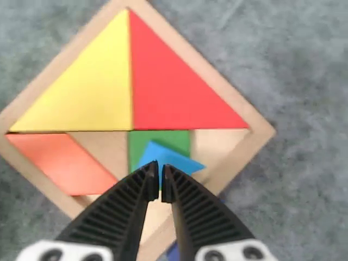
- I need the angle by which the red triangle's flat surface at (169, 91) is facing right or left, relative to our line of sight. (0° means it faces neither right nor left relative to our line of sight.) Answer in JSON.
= {"direction": "right", "degrees": 1}
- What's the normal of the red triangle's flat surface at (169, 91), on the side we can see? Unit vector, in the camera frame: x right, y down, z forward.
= x=0.03, y=0.04, z=-1.00
